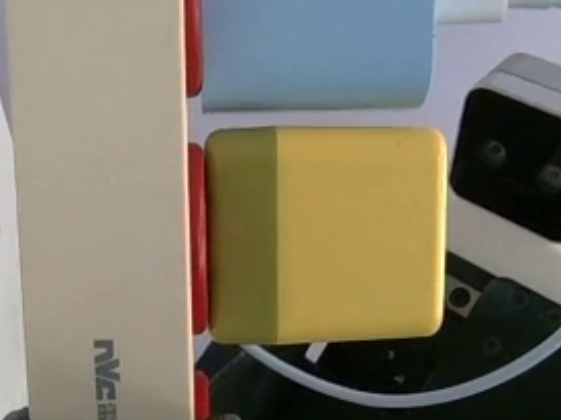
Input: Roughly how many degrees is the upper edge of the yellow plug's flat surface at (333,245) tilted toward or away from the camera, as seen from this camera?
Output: 4 degrees toward the camera
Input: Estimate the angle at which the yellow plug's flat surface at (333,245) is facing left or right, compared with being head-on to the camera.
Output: 12 degrees right
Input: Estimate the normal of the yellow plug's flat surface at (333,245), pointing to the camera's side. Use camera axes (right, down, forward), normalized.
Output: [0.14, 0.02, -0.99]
